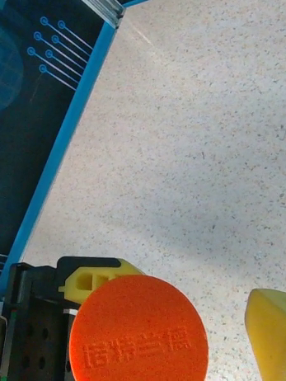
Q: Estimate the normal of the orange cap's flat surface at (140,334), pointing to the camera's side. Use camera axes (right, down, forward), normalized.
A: x=0.04, y=-0.41, z=-0.91
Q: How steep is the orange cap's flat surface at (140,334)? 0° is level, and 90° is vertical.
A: 42 degrees.
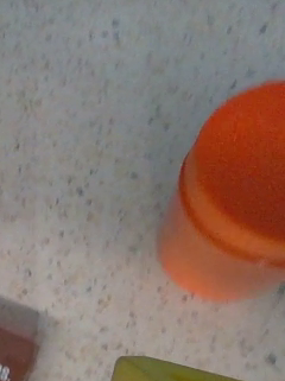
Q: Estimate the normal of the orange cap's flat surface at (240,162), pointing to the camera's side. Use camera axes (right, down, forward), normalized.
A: x=0.01, y=-0.33, z=-0.94
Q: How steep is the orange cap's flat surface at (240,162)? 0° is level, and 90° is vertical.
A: 3 degrees.
